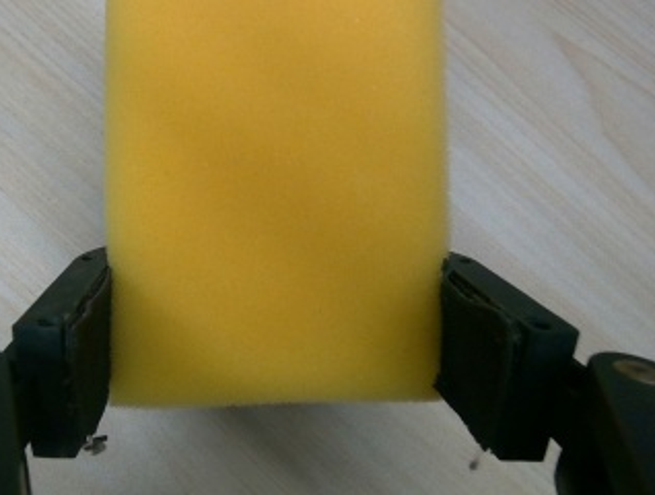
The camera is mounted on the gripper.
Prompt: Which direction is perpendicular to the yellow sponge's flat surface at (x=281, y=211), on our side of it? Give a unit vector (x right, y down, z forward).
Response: x=0.19, y=0.01, z=-0.98

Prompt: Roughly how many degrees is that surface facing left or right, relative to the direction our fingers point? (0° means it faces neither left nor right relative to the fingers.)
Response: 2 deg left.

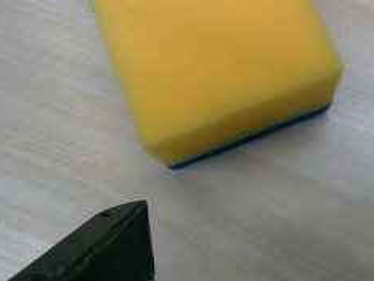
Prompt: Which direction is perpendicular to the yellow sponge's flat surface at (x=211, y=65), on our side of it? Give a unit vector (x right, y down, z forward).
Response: x=-0.24, y=-0.29, z=-0.93

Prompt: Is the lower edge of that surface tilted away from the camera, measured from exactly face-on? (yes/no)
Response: No.

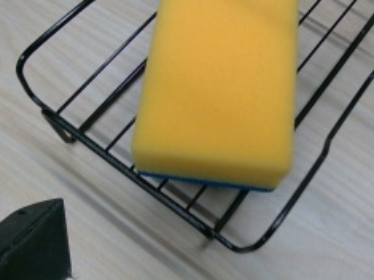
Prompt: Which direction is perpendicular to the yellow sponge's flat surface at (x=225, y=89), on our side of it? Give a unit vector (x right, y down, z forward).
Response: x=0.02, y=-0.41, z=-0.91

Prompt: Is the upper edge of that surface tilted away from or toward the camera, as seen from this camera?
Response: Away.

